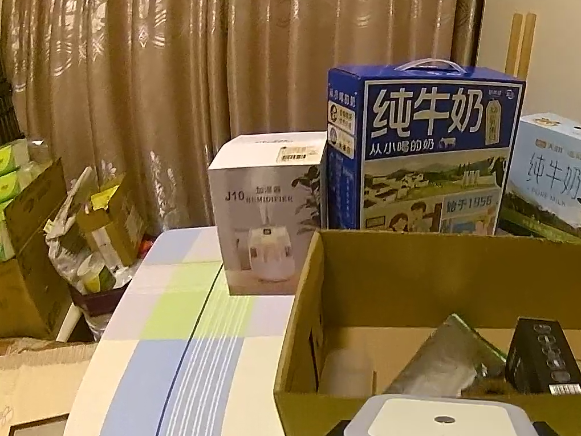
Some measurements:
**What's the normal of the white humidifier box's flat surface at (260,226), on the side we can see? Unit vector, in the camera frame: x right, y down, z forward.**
(-0.16, 0.45, -0.88)

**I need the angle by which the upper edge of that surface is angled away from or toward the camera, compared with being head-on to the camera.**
29° toward the camera.

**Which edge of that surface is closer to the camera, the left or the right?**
The right edge.

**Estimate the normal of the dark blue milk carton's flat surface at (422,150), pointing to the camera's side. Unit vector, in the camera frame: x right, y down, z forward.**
(0.28, 0.39, -0.88)

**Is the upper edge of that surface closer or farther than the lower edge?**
Closer.

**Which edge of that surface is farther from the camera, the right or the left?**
The right edge.

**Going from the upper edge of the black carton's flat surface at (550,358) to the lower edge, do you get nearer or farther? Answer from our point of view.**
Nearer.

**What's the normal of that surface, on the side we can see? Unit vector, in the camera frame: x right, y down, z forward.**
(-0.12, -0.90, -0.41)

